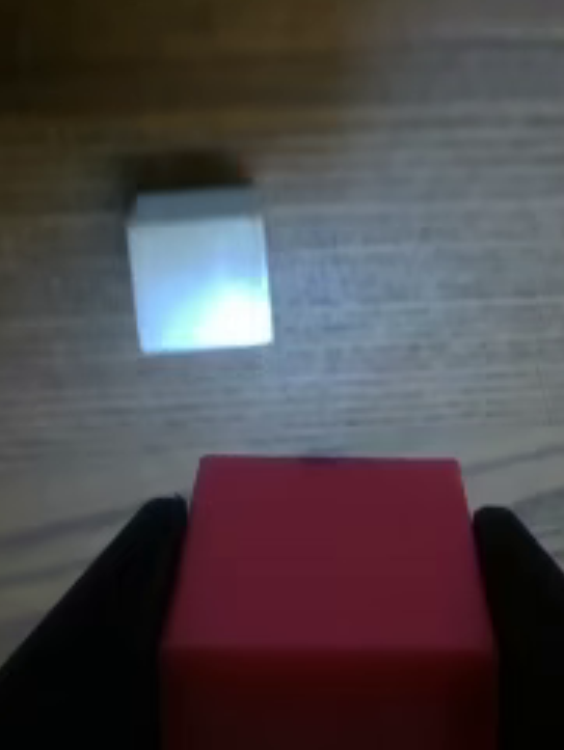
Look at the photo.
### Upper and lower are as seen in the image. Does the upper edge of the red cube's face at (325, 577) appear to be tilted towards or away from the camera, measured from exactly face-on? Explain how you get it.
Normal (right, down, forward): [0.02, -0.87, -0.50]
Result: away from the camera

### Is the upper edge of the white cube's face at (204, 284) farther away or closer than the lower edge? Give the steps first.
Normal (right, down, forward): [-0.02, 0.34, -0.94]
Result: closer

